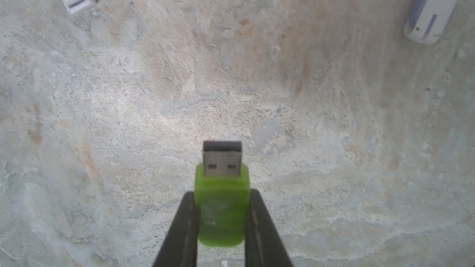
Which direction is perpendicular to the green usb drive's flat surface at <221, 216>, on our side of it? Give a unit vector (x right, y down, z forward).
x=0.07, y=0.53, z=-0.84
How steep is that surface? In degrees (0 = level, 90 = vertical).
8 degrees
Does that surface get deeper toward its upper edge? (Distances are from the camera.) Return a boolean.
false
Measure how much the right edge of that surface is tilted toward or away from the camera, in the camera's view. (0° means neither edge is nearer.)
1 degree away
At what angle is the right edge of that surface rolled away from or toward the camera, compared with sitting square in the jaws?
1 degree away
